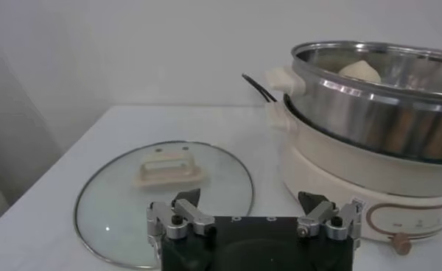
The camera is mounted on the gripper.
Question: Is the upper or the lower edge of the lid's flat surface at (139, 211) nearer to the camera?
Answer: the lower edge

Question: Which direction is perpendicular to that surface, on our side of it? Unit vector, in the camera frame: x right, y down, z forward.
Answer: (0.02, -0.85, -0.52)

